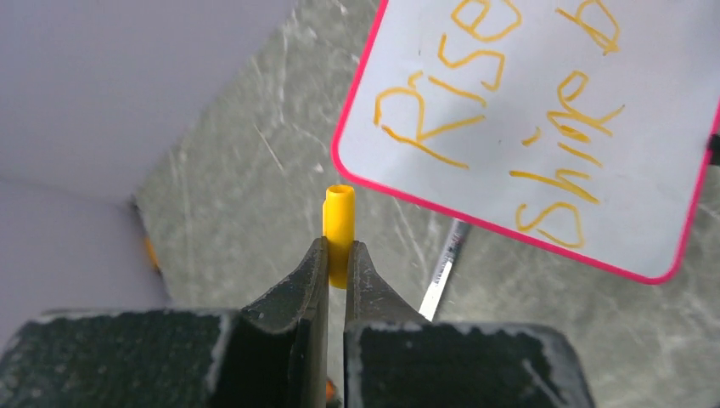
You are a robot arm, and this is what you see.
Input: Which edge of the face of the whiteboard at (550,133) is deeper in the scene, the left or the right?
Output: right
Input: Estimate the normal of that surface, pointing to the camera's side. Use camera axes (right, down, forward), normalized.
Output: (0.09, -0.04, -1.00)
